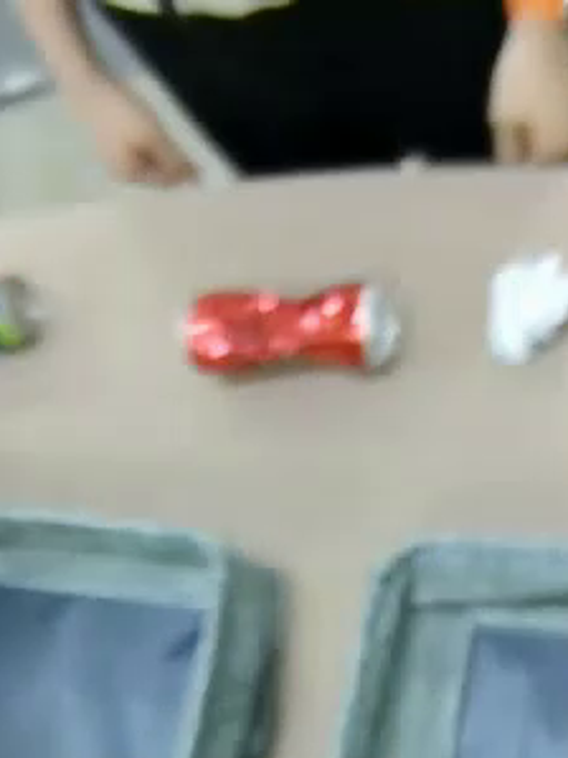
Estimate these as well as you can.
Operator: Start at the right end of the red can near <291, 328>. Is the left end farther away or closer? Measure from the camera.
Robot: Farther away
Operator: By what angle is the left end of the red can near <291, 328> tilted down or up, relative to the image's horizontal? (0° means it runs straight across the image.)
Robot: 1° down
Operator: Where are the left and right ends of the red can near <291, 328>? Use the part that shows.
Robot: <183, 332> and <399, 327>
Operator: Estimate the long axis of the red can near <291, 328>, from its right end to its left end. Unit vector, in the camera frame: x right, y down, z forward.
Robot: [-0.91, 0.00, 0.42]
